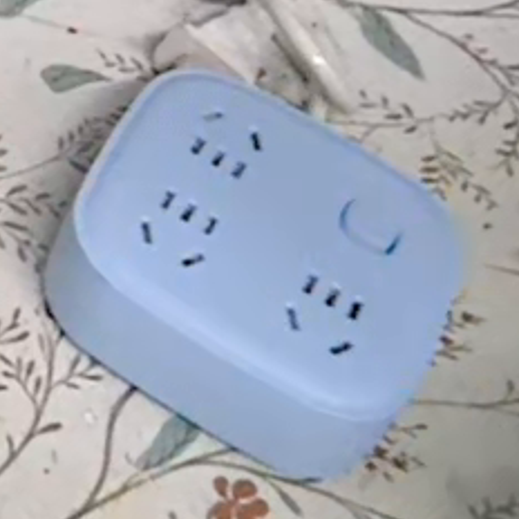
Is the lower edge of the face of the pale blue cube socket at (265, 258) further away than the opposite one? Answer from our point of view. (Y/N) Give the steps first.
Normal (right, down, forward): x=0.40, y=-0.62, z=-0.67
Result: N
